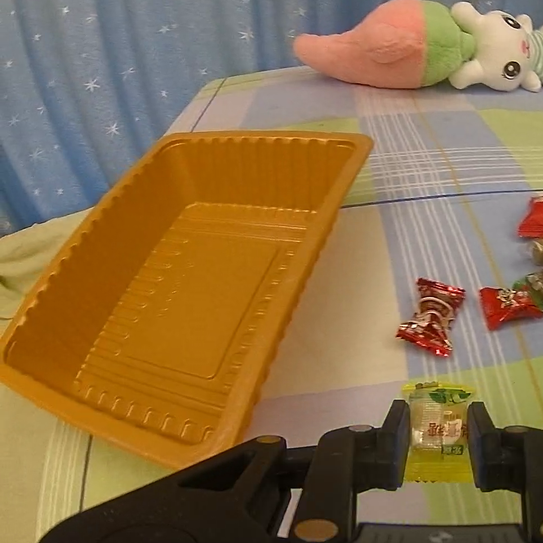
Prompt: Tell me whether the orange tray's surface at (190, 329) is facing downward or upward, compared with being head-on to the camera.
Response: Up.

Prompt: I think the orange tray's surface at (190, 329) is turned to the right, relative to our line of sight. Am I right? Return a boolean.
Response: False

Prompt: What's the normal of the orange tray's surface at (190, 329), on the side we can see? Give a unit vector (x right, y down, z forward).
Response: [-0.22, -0.69, -0.68]

